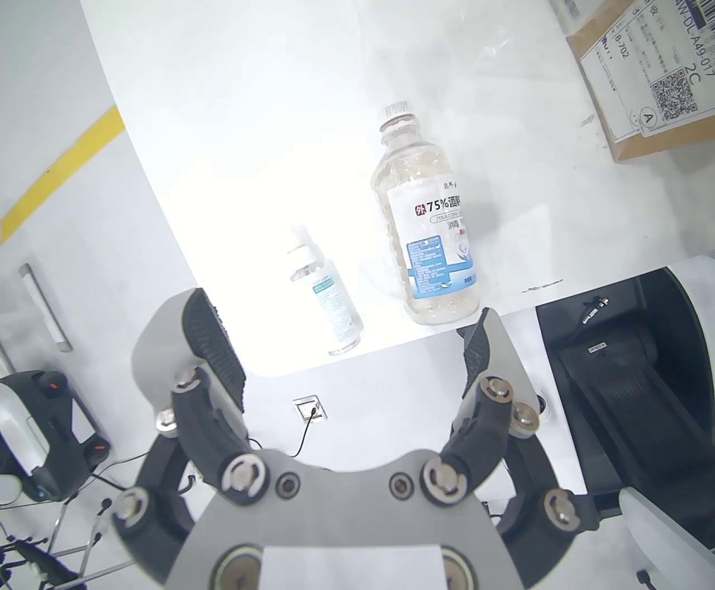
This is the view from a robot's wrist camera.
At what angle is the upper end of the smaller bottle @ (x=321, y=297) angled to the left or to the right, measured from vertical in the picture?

27° to the left.

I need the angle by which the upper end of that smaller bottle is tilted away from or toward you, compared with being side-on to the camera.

3° toward me.

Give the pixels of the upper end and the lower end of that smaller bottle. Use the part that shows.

(x=294, y=243) and (x=348, y=350)

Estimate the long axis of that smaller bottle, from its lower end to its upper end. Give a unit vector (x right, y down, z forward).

(-0.44, -0.89, -0.10)

